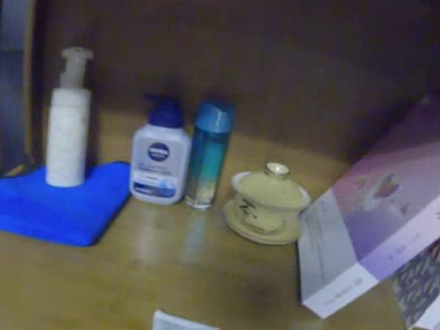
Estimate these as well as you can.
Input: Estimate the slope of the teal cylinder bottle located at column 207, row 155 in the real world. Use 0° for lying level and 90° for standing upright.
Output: 86°
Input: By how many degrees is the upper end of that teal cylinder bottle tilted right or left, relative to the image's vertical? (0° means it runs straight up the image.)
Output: 10° right
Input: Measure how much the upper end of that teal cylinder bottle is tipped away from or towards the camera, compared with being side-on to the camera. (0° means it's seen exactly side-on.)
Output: 25° towards the camera
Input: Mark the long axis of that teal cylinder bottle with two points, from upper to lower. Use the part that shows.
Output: column 216, row 101 and column 197, row 208
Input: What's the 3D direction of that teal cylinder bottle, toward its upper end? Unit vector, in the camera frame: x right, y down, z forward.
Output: (0.17, -0.89, -0.43)
